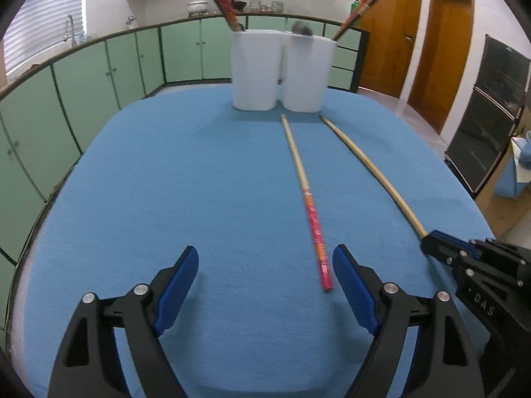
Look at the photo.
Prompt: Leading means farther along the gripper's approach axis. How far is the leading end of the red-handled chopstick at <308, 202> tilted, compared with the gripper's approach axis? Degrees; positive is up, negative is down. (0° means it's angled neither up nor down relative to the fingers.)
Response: 32

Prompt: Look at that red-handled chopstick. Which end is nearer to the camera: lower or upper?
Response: The lower end.

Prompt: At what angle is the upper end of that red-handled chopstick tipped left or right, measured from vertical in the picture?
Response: Left by 15 deg.

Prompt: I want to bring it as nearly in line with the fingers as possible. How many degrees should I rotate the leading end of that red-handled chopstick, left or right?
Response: Turn it right by 4 deg.

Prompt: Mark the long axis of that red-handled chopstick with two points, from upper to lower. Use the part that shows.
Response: <283, 114> and <329, 291>

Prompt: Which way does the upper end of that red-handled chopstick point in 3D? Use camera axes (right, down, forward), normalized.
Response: x=-0.07, y=-0.76, z=0.65

